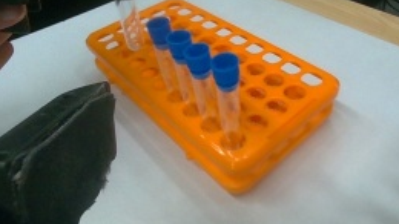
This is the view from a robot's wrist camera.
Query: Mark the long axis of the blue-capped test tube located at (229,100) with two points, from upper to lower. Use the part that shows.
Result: (224,52) and (233,149)
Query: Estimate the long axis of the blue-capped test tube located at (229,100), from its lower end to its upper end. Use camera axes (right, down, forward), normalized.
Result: x=-0.12, y=-0.65, z=-0.75
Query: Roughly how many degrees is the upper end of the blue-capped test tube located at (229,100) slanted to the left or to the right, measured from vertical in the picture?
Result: Left by 5°.
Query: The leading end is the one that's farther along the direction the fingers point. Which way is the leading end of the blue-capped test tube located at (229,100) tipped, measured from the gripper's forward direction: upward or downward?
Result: Down.
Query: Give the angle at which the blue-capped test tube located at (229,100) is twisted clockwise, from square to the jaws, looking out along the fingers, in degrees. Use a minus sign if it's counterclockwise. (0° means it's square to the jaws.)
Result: -3
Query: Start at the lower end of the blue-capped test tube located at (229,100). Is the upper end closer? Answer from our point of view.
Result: Yes.
